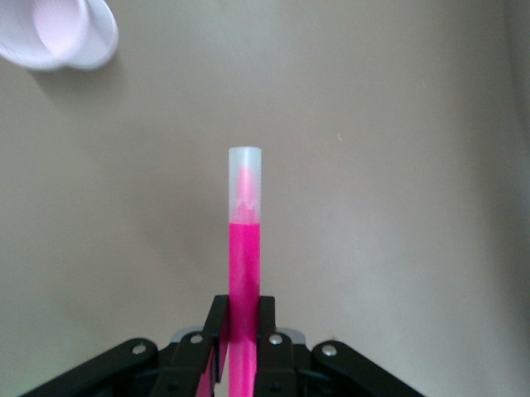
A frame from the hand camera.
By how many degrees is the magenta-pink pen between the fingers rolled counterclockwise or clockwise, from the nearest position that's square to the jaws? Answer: 1 deg clockwise
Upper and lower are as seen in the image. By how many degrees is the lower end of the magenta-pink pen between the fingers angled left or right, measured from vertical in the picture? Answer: 1 deg left
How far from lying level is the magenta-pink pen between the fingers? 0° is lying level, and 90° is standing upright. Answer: 26 deg
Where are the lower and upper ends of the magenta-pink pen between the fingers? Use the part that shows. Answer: x=242, y=396 and x=246, y=147
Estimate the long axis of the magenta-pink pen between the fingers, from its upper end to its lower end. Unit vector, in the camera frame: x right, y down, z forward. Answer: [-0.01, 0.99, -0.14]
